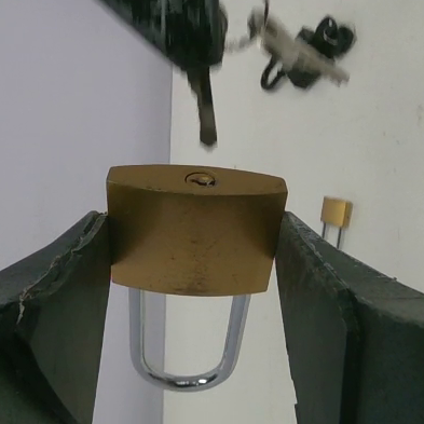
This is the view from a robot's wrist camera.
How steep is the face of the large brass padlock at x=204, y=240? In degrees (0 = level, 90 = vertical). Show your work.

Normal (right, down, forward): (0.02, 0.59, -0.81)
Up: (-0.82, -0.09, -0.56)
Result: 68 degrees

